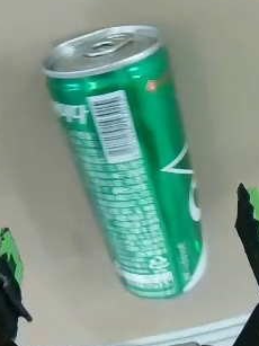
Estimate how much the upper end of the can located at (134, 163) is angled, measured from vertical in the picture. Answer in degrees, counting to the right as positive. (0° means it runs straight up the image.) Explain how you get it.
Ends: upper (97, 30); lower (170, 297)
Result: -15

